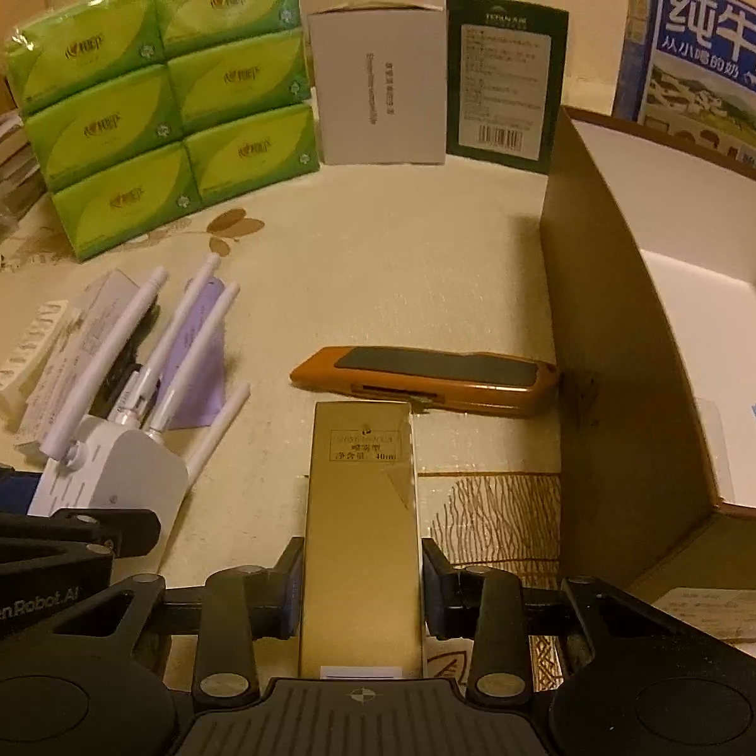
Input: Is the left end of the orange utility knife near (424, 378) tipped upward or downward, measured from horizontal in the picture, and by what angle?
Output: upward by 6°
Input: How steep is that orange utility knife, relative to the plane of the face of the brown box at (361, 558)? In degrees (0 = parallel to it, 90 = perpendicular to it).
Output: 4°
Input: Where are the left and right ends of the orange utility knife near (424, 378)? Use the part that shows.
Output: (290, 366) and (556, 393)
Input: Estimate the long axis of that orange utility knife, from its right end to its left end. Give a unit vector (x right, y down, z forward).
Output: (-0.99, -0.09, 0.13)
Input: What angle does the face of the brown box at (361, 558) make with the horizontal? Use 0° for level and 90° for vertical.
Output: 3°
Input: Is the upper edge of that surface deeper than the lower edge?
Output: yes
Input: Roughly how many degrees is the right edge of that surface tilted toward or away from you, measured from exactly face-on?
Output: 0°
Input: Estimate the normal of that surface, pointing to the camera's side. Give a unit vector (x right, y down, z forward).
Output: (0.03, -0.67, -0.74)
